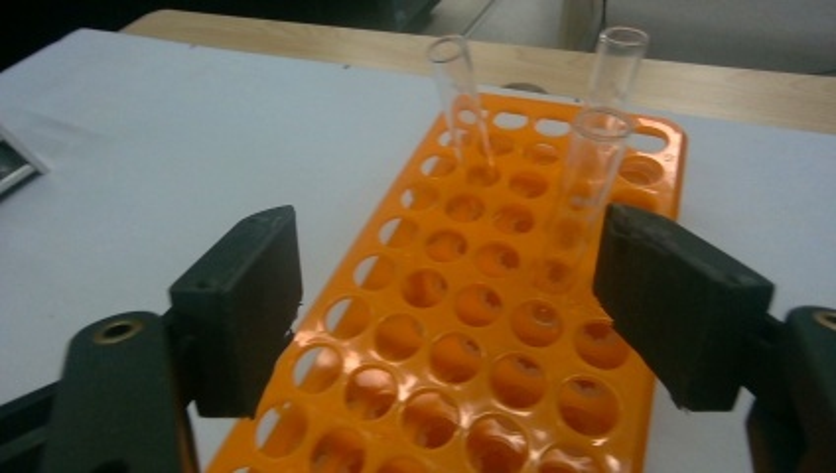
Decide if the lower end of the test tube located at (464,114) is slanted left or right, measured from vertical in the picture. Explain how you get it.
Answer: Ends: lower (483,186); upper (444,36)
Result: right
